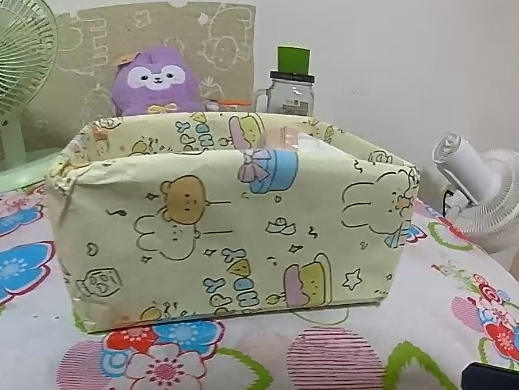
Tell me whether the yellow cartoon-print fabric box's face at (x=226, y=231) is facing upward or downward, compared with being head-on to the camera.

downward

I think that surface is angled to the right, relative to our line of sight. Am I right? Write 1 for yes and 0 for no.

1

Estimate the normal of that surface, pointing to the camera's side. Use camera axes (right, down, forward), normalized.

(0.30, 0.39, -0.87)

